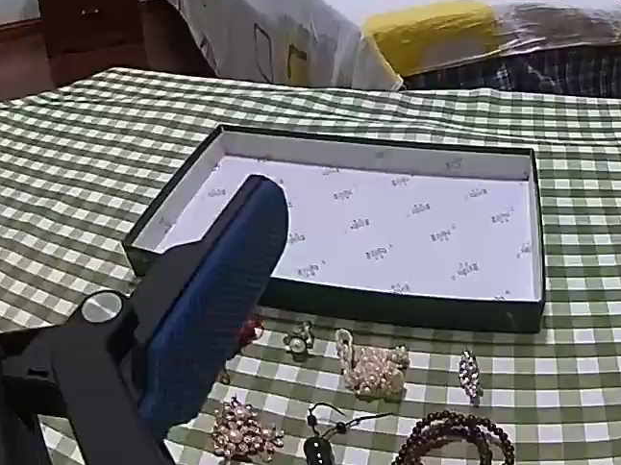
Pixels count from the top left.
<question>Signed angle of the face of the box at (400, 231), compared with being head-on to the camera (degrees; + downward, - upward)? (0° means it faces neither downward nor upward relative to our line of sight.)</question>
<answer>-50</answer>
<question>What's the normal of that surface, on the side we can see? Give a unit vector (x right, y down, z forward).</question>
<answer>(-0.11, -0.77, -0.63)</answer>
